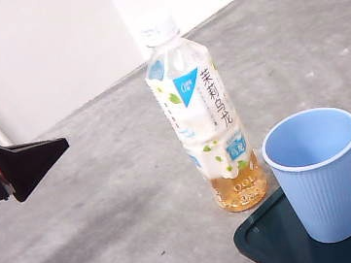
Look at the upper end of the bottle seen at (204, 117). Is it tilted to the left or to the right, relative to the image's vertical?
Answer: Left
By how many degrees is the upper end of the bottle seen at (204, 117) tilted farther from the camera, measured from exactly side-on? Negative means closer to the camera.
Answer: -32
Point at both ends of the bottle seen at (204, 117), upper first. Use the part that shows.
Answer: (154, 12) and (247, 208)
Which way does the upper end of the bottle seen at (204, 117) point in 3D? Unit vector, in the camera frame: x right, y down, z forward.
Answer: x=-0.40, y=-0.77, z=-0.50
